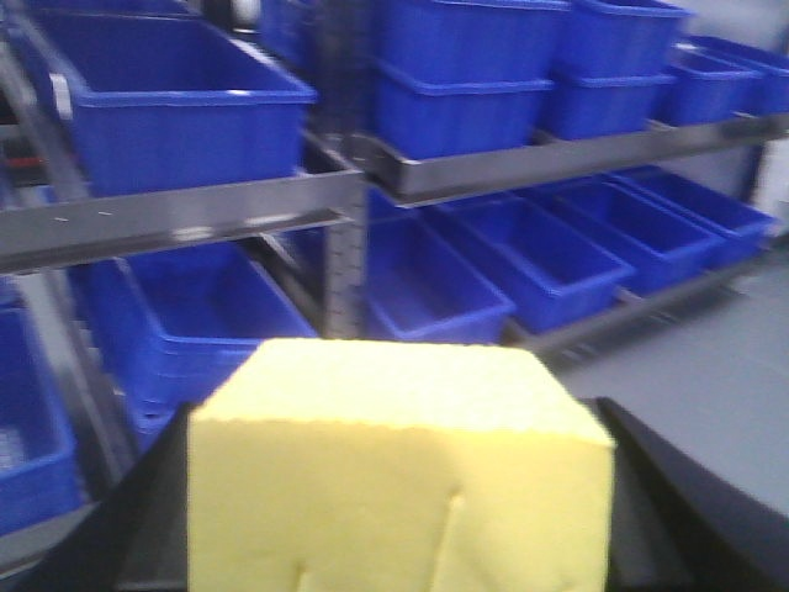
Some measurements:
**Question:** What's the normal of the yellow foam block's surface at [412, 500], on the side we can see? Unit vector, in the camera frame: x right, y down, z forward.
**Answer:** (0.03, 0.18, -0.98)

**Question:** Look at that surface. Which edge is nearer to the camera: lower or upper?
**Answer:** the upper edge

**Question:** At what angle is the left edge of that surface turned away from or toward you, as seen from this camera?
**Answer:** toward me by 3°

